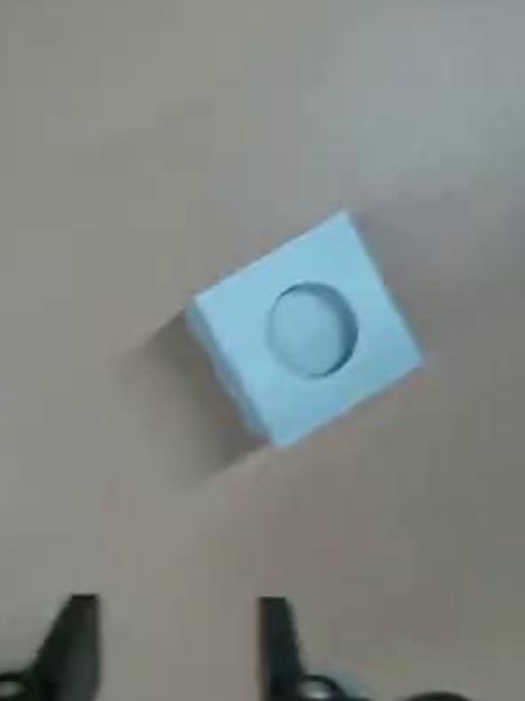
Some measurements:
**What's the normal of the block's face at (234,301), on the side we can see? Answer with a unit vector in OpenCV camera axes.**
x=0.17, y=-0.02, z=-0.99

